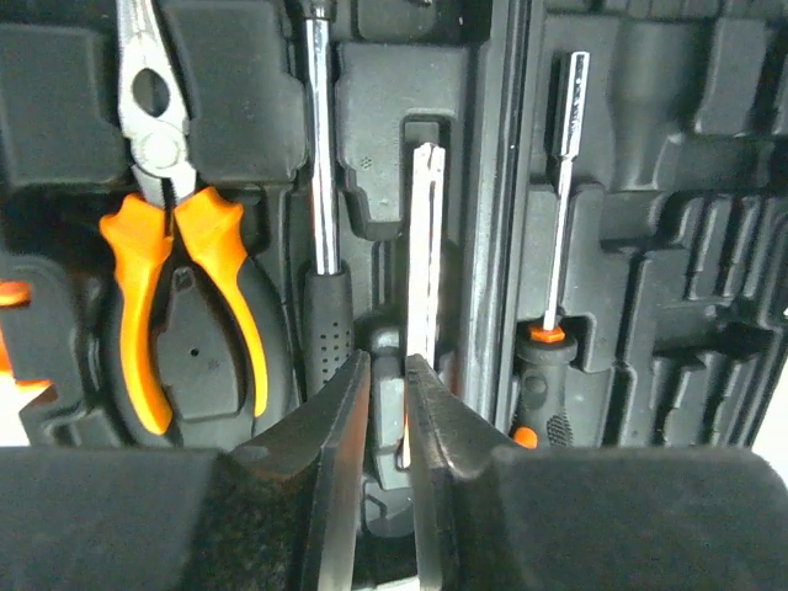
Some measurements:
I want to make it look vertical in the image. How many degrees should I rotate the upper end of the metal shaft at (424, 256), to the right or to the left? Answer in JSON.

{"turn": "left", "degrees": 3}

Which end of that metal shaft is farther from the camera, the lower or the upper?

lower

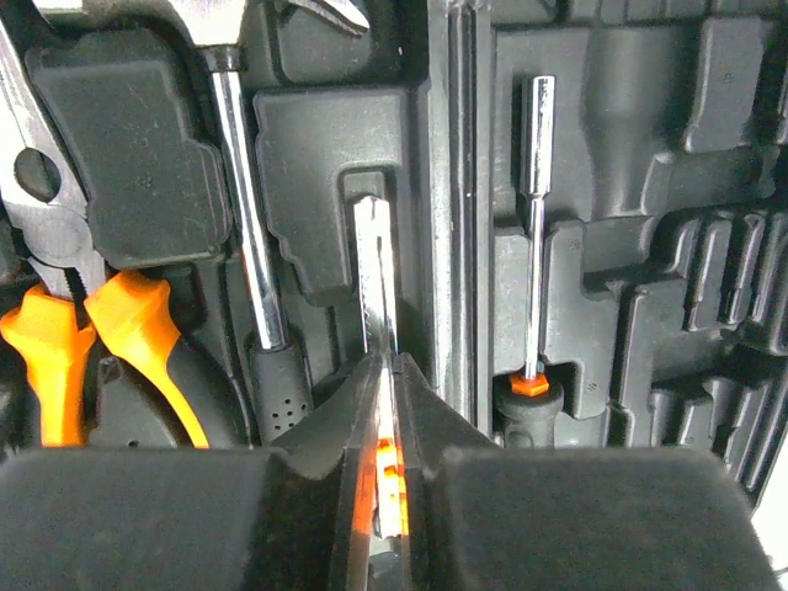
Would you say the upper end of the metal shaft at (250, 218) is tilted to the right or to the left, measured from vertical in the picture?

left

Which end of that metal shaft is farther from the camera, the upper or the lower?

lower

